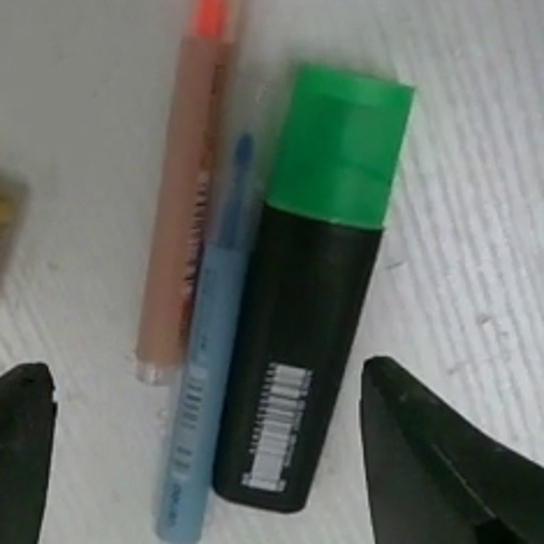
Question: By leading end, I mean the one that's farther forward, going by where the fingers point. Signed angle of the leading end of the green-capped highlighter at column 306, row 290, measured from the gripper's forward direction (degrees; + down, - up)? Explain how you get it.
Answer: Ends: upper column 358, row 74; lower column 254, row 506
Axis, lower to upper (right, down, forward): (0.22, -0.94, -0.25)
Fingers: (-0.03, -0.77, 0.63)
Result: -55

